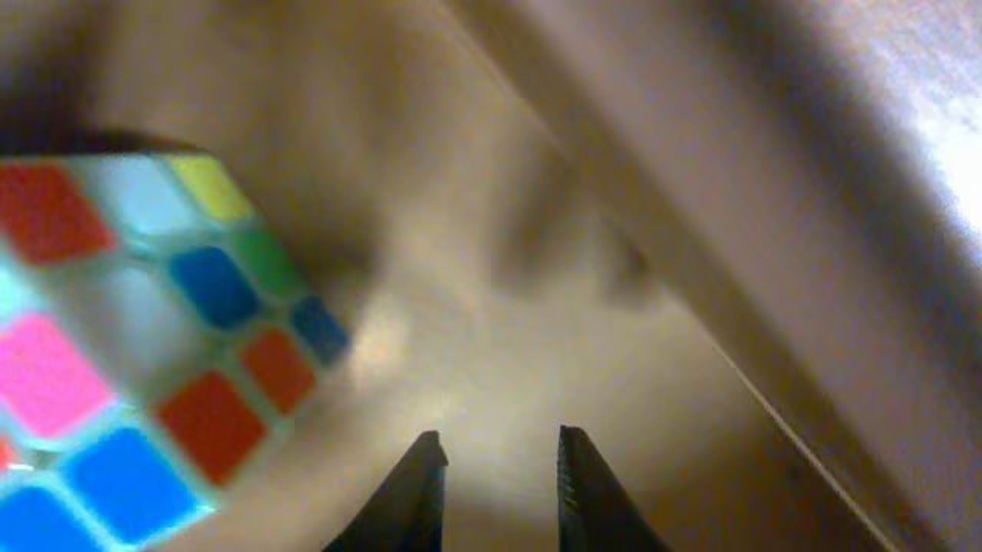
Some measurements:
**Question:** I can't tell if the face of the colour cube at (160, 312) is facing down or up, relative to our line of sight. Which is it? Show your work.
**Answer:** Normal (right, down, forward): (0.85, -0.49, -0.20)
Result: up

